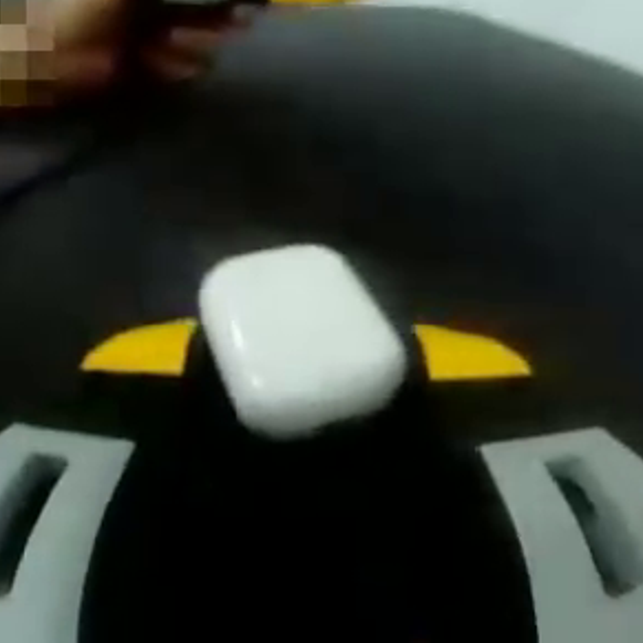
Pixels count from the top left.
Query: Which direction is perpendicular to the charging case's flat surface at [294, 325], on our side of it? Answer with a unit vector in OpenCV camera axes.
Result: (0.08, -0.68, -0.73)
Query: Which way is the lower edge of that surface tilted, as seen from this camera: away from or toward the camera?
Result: toward
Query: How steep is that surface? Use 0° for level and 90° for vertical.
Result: 0 degrees
